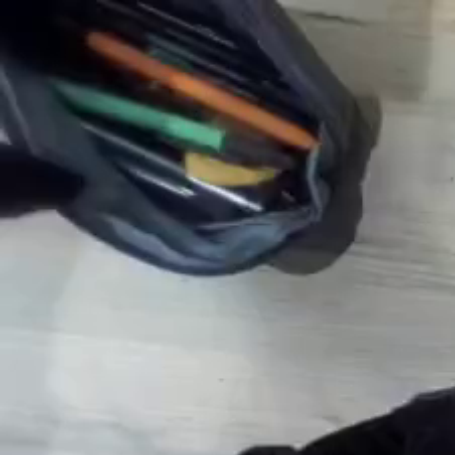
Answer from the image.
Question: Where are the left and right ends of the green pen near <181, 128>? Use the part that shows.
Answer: <51, 87> and <291, 163>

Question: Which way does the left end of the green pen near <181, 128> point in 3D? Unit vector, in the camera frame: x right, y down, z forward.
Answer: x=-0.86, y=-0.26, z=0.44

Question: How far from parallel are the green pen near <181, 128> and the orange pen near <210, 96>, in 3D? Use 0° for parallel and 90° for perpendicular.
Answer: 8 deg.

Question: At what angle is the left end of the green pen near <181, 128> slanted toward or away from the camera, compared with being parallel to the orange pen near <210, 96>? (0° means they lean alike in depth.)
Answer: 2 deg toward.

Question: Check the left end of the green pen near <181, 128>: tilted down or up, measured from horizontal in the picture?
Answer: Up.

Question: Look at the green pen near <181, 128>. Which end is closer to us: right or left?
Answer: Right.

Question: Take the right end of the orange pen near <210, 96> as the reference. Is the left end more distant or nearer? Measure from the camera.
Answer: More distant.

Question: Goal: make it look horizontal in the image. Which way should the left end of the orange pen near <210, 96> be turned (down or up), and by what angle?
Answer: Turn it 25 deg down.

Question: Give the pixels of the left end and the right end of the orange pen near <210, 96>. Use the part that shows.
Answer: <86, 37> and <315, 146>

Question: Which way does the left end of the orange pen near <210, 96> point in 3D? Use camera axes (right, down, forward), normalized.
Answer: x=-0.80, y=-0.40, z=0.46

